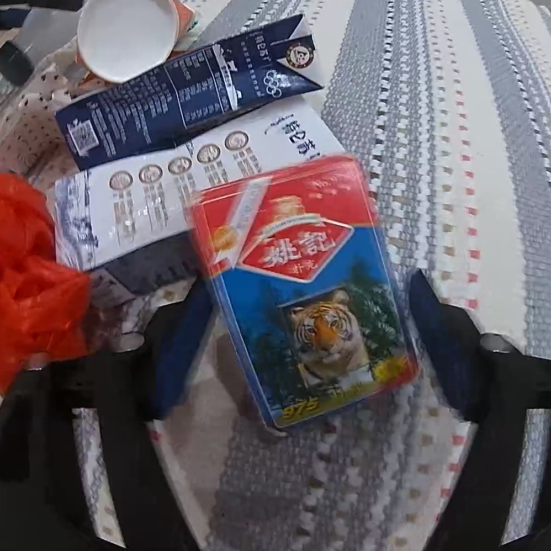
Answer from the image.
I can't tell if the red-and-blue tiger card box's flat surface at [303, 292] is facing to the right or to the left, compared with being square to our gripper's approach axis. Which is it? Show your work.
Normal (right, down, forward): x=0.06, y=0.08, z=-1.00
Fingers: x=0.10, y=-0.48, z=0.87
Result: To the right.
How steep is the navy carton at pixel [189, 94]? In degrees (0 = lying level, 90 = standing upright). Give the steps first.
Ends: right [316, 48]; left [70, 154]
Axis, left to right (right, down, forward): x=0.92, y=-0.38, z=-0.08
Up: x=-0.07, y=-0.33, z=-0.94
Result: 8 deg.
